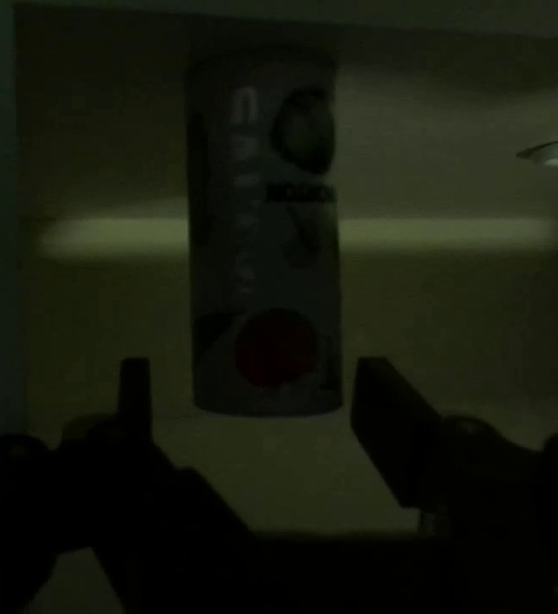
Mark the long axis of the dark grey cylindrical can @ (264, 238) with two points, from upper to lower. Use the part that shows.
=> (254, 51) and (274, 415)
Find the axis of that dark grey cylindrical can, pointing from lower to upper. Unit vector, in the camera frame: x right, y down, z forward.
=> x=-0.06, y=-1.00, z=-0.03
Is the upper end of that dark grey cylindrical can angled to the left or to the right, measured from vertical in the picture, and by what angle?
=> 3 degrees left
